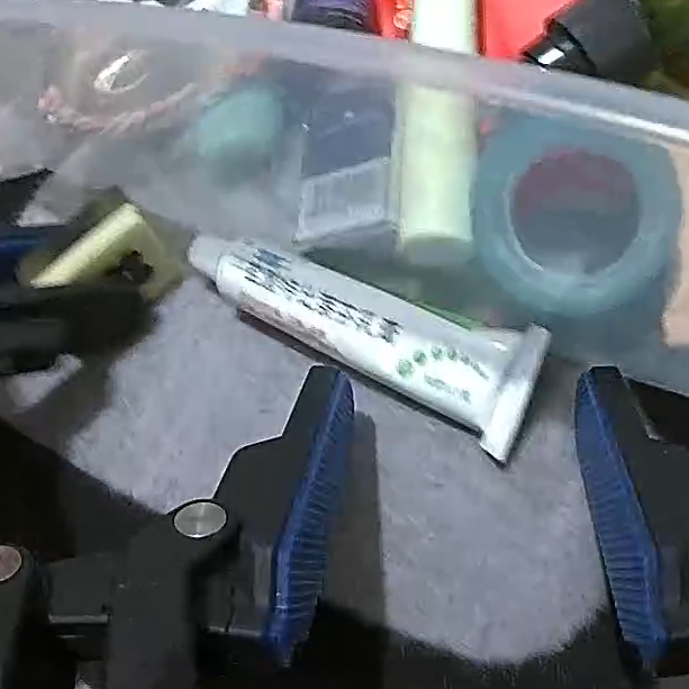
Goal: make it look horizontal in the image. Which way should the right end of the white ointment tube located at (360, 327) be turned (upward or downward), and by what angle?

Turn it up by 26 degrees

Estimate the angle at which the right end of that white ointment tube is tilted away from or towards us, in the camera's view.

Towards by 29 degrees

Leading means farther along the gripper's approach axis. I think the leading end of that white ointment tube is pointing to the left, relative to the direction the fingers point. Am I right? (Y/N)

Y

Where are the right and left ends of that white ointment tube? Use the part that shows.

(531, 405) and (192, 242)

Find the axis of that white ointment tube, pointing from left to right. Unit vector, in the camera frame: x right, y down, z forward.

(0.80, 0.40, -0.45)

